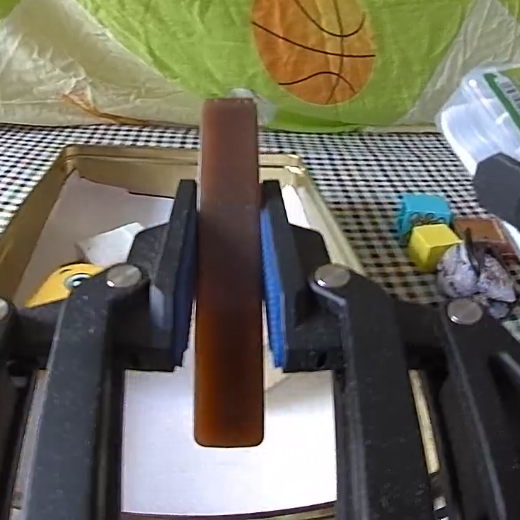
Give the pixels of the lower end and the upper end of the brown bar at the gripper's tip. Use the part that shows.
(222, 447) and (230, 99)
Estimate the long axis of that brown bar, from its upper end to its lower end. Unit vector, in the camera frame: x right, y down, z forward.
(0.00, 0.99, -0.13)
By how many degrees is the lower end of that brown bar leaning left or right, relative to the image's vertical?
Left by 1°
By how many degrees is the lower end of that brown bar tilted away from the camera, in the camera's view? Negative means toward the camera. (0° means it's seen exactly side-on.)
-6
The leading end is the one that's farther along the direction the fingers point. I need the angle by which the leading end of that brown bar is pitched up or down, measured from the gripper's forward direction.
Up by 44°
